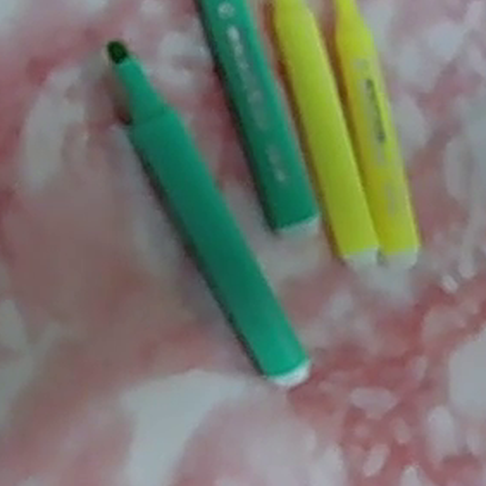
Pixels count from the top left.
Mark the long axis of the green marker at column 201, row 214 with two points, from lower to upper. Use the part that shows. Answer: column 294, row 386 and column 111, row 43
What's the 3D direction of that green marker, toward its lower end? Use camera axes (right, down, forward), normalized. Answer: (0.45, 0.85, 0.28)
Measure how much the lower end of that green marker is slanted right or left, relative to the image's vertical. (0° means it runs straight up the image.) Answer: 28 degrees right
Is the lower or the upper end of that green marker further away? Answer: Lower
